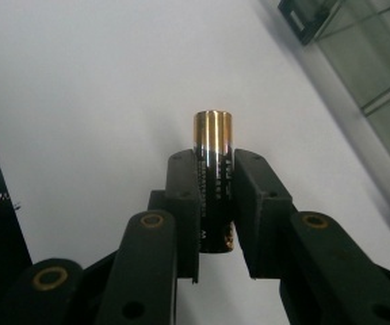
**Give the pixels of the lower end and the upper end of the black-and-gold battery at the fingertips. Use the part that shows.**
[217, 252] and [215, 111]

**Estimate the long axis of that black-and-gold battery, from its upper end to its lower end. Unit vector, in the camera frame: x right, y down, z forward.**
x=0.01, y=1.00, z=-0.07

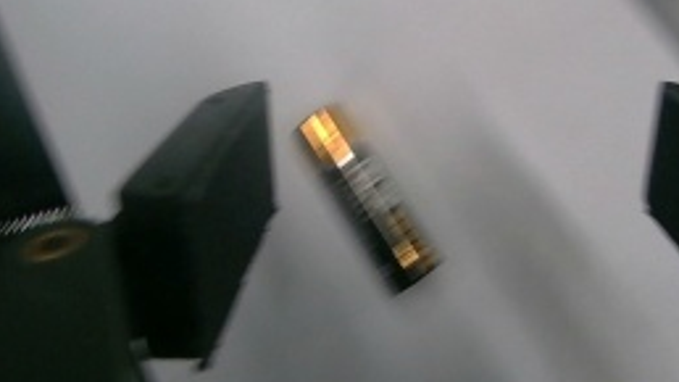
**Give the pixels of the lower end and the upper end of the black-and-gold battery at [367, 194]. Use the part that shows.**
[422, 278] and [313, 113]

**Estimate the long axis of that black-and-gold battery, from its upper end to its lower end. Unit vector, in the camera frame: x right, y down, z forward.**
x=0.54, y=0.83, z=-0.17

